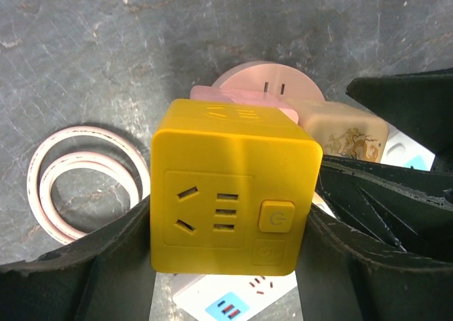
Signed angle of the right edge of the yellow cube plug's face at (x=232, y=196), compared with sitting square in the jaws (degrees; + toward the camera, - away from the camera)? -4
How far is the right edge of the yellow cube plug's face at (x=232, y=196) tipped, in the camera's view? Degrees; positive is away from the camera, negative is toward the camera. 5
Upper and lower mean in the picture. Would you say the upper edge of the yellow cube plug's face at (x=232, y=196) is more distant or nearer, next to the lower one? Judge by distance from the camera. nearer
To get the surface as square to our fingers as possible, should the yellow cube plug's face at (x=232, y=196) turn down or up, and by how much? turn it 29 degrees down
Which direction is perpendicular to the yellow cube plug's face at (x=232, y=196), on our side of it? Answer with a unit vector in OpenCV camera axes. x=0.07, y=0.36, z=-0.93
